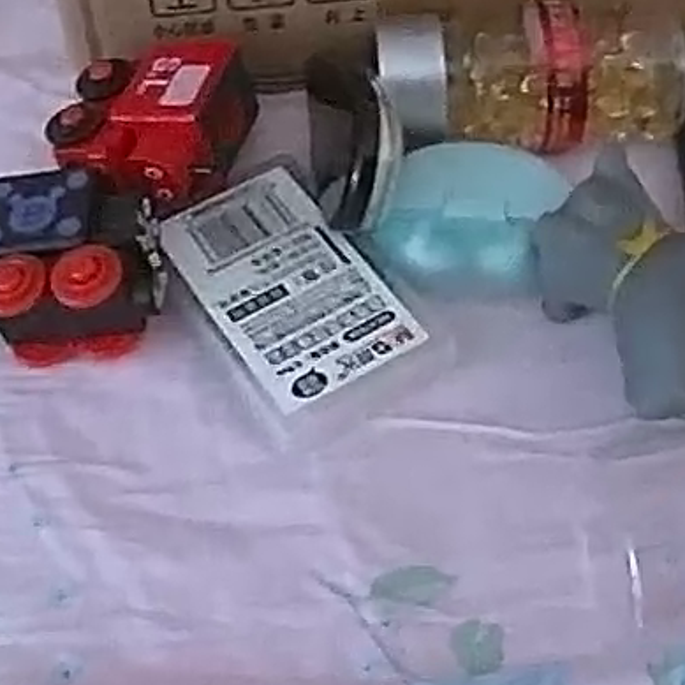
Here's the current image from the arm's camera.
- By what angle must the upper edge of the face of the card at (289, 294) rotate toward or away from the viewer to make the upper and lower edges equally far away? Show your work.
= Normal (right, down, forward): x=-0.03, y=-0.58, z=-0.81
Result: Turn it toward the viewer by 38°.
